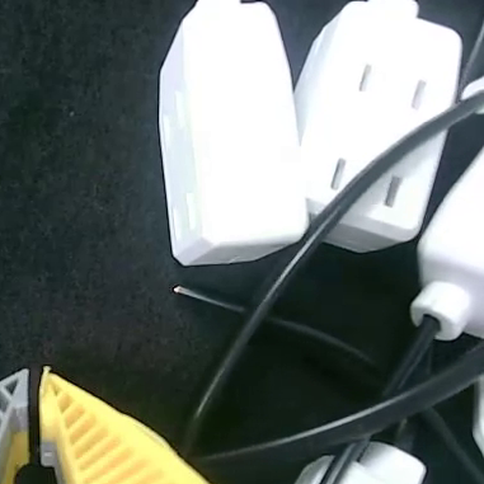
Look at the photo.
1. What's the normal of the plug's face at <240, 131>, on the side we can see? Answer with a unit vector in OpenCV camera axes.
x=0.39, y=-0.16, z=-0.91
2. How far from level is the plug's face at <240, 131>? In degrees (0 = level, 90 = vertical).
4 degrees
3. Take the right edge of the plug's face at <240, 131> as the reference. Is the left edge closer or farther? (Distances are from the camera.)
Closer
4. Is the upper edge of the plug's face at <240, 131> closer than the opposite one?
No
